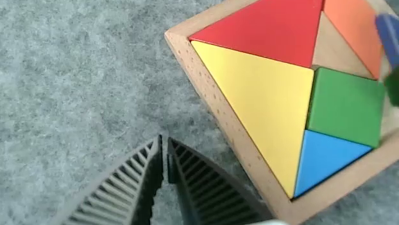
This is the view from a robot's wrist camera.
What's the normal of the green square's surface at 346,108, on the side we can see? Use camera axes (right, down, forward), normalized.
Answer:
[0.01, -0.21, -0.98]
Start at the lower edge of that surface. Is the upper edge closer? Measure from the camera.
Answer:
nope
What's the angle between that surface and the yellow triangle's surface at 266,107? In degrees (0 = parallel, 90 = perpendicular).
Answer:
2°
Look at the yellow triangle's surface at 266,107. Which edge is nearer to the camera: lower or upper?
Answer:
lower
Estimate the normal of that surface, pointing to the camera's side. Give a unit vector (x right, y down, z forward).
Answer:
[0.02, -0.25, -0.97]
